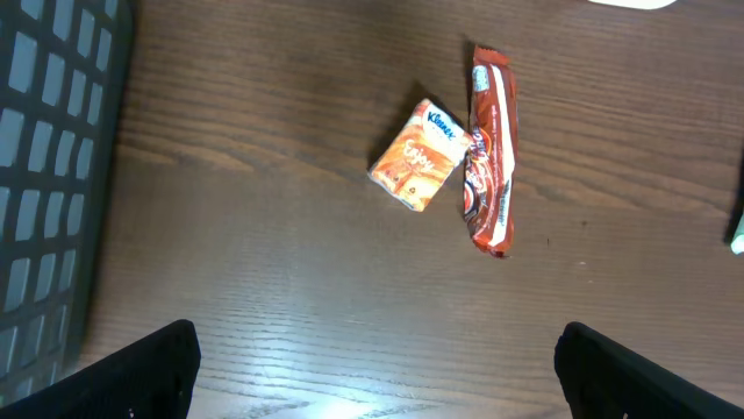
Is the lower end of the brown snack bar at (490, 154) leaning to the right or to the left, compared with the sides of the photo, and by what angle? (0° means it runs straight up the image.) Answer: 2° to the left
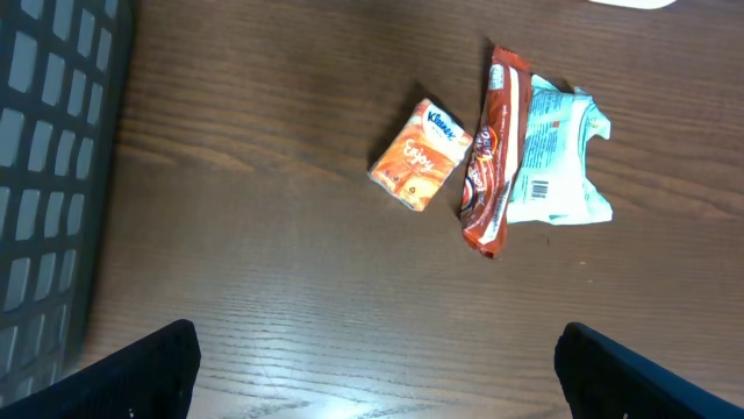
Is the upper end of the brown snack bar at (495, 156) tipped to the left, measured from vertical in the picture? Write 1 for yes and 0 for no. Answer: 0
